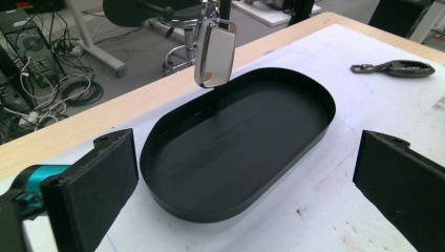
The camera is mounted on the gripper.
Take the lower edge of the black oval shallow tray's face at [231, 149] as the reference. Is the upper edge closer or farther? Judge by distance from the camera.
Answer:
Farther
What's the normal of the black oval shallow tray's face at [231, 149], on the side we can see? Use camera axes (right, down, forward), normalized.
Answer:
[0.05, -0.67, -0.75]
